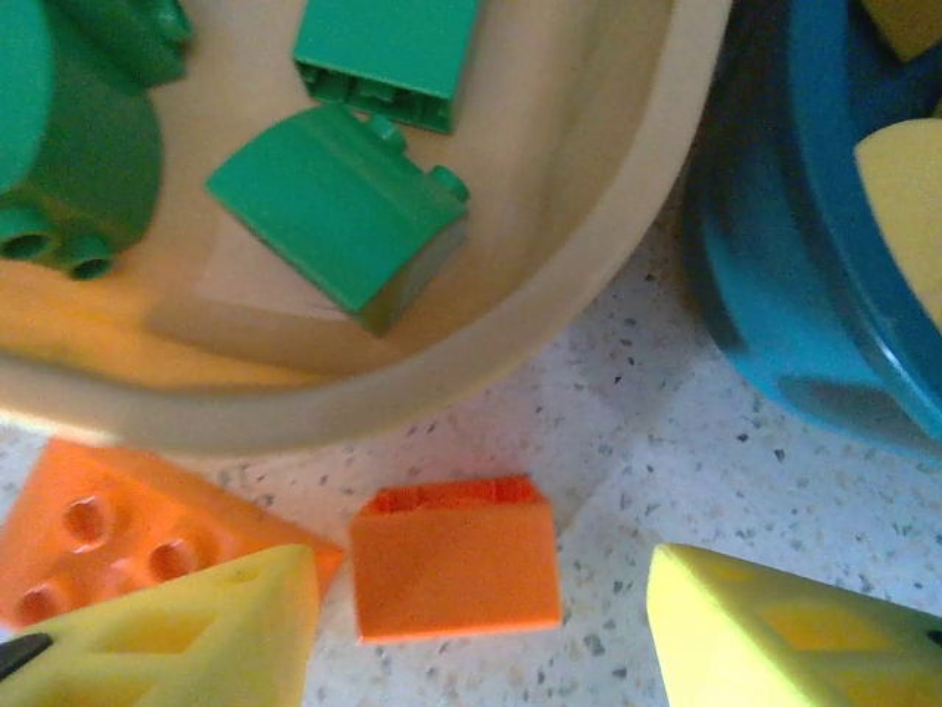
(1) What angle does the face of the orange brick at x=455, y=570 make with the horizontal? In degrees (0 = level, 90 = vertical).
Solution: 4 deg
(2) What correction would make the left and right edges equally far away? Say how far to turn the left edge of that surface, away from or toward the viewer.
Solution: turn it 1 deg toward the viewer
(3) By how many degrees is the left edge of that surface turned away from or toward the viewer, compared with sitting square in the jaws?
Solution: 1 deg toward
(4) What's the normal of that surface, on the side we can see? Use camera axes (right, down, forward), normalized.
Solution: x=0.01, y=-0.10, z=-0.99
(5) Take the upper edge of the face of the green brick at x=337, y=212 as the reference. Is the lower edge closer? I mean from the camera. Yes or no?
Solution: yes
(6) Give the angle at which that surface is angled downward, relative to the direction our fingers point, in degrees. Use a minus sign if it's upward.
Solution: -40
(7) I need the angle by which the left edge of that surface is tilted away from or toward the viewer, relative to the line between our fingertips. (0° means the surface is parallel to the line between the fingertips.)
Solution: 15 deg toward
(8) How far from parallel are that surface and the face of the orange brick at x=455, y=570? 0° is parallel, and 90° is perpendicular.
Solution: 16 deg
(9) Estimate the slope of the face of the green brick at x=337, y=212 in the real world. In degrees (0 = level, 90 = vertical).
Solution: 19 deg
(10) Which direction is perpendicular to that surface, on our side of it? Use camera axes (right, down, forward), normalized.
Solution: x=0.25, y=-0.24, z=-0.94
